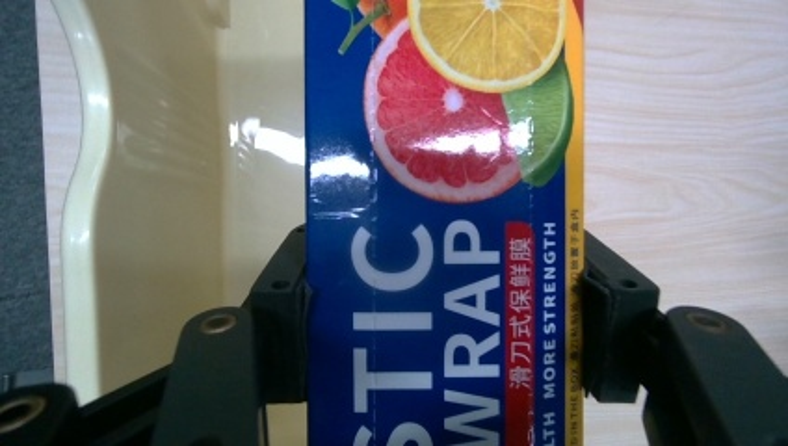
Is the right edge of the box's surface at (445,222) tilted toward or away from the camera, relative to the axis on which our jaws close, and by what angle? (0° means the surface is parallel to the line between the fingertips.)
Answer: 1° away from the camera
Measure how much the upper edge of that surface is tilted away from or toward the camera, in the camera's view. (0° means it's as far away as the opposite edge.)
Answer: 1° away from the camera
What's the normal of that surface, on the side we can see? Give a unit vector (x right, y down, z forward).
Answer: x=0.01, y=-0.01, z=-1.00
